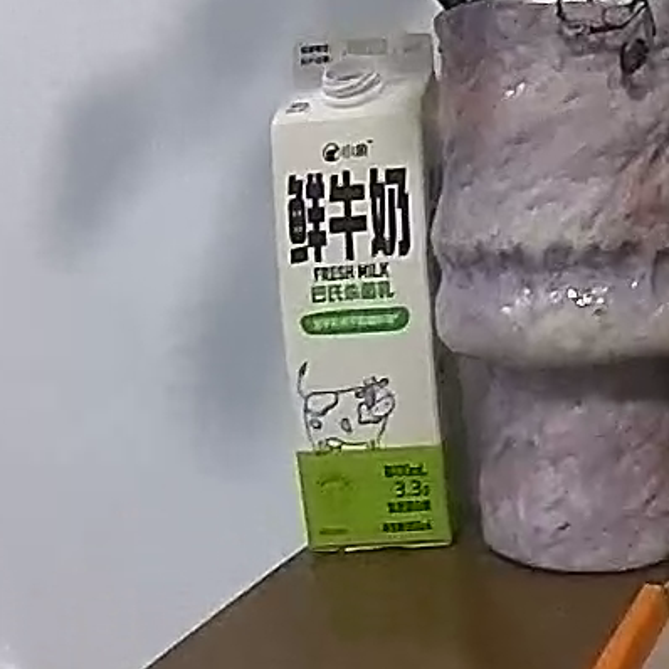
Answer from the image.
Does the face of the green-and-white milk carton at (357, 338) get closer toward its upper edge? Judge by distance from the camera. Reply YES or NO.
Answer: YES
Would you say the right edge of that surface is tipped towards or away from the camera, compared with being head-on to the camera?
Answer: Towards
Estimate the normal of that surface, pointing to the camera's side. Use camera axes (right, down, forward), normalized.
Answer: x=-0.28, y=0.16, z=-0.95
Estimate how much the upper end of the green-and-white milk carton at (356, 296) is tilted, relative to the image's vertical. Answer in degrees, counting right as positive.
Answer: -5
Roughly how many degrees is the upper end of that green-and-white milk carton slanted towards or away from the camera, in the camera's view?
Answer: Towards by 6 degrees
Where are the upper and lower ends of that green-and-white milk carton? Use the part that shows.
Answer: (342, 40) and (387, 550)
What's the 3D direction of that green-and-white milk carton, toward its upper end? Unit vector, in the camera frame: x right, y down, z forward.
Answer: x=-0.12, y=-0.99, z=-0.12
